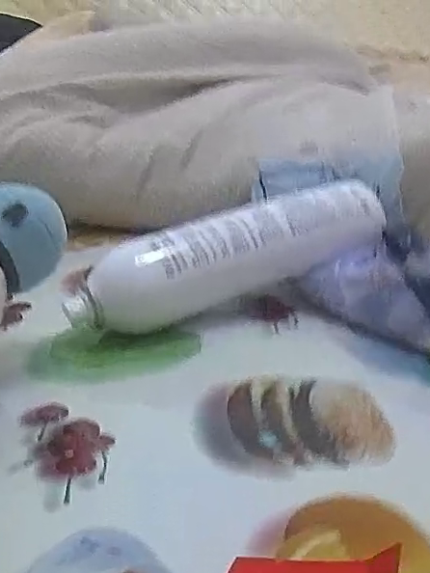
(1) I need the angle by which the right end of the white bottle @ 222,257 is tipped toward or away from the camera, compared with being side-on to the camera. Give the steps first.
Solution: Ends: right 381,204; left 68,321
Axis, left to right (right, down, forward): x=0.84, y=-0.35, z=0.42
Result: 27 deg away from the camera.
